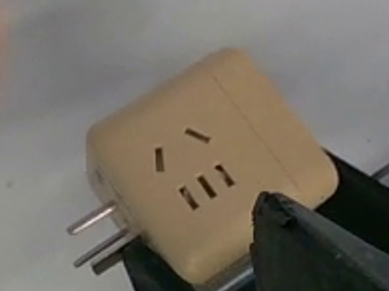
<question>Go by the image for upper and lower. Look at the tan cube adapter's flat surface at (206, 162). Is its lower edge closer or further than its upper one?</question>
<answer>closer</answer>
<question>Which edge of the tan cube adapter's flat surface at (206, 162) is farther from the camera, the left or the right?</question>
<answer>right</answer>
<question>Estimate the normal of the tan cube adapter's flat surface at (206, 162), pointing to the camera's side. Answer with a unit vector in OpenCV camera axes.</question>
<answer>[0.13, -0.32, -0.94]</answer>
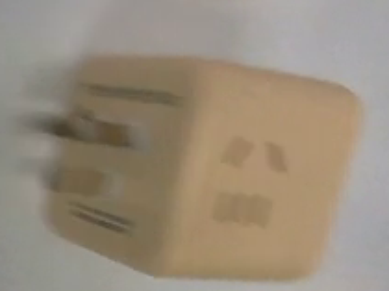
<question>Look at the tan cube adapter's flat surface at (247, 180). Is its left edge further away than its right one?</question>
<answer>no</answer>
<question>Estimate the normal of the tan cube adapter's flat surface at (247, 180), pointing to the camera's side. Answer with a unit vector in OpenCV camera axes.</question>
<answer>[0.66, 0.14, -0.73]</answer>
